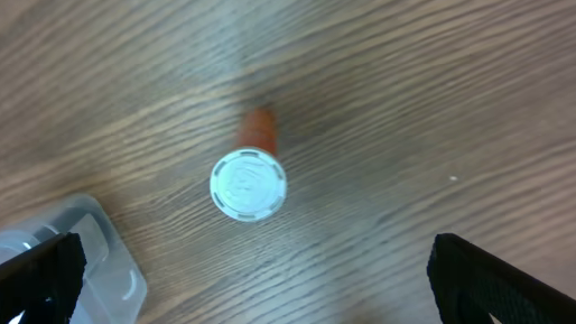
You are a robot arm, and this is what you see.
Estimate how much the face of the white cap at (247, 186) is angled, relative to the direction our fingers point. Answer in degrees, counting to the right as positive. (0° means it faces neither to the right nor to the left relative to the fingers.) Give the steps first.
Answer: Normal (right, down, forward): x=0.08, y=0.35, z=-0.93
Fingers: x=-0.08, y=-0.51, z=0.85
Result: -1
